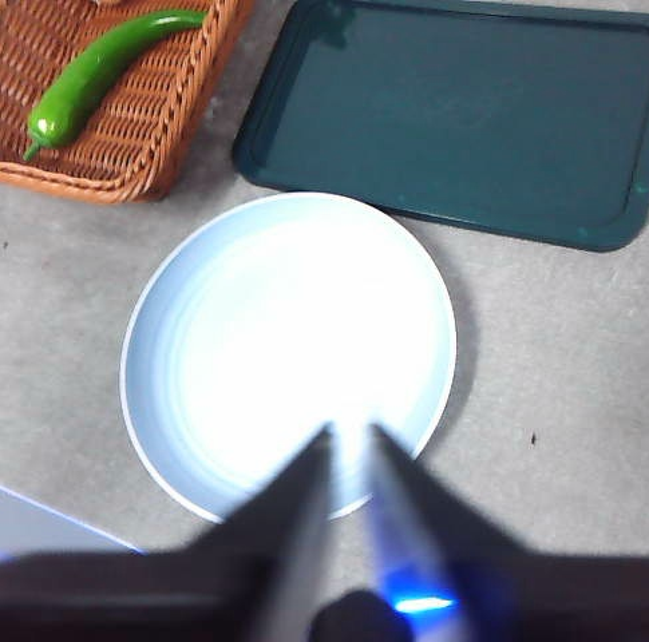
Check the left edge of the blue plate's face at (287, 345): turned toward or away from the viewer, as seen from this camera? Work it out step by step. Normal (right, down, forward): [-0.26, -0.31, -0.91]
Result: away from the viewer
